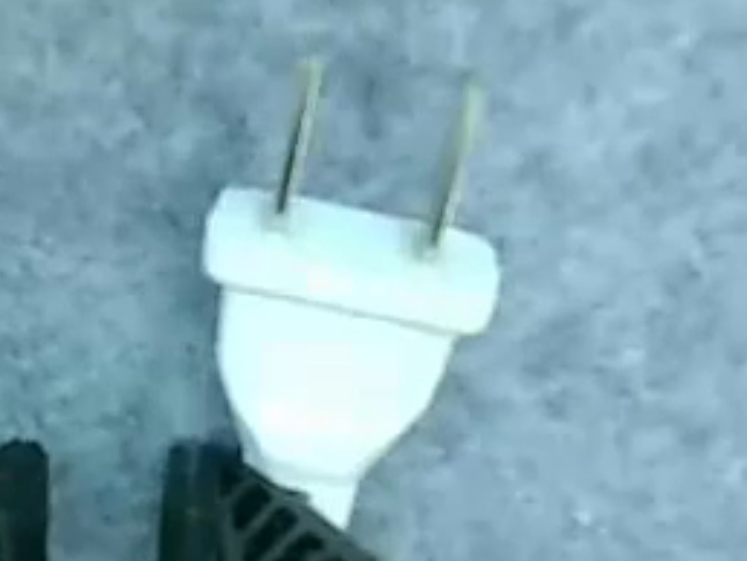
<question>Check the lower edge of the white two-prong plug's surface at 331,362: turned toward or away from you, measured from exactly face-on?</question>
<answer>away</answer>
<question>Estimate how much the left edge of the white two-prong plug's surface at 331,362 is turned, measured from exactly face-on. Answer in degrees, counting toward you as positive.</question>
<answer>3</answer>
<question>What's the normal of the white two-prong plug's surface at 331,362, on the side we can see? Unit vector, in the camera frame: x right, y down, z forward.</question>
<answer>[0.09, 0.21, -0.97]</answer>
